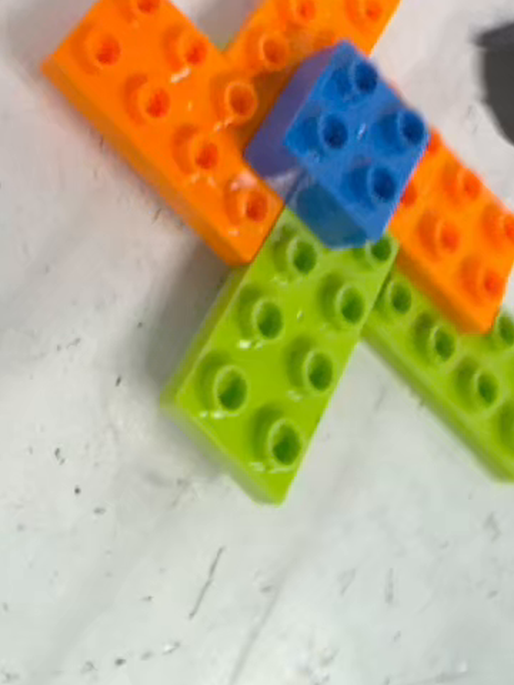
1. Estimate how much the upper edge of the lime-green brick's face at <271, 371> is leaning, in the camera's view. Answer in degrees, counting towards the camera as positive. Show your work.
Normal (right, down, forward): (0.52, -0.02, -0.85)
Result: 0
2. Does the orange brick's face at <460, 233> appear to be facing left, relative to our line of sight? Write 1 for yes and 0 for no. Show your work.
Normal (right, down, forward): (0.59, 0.02, -0.80)
Result: 0
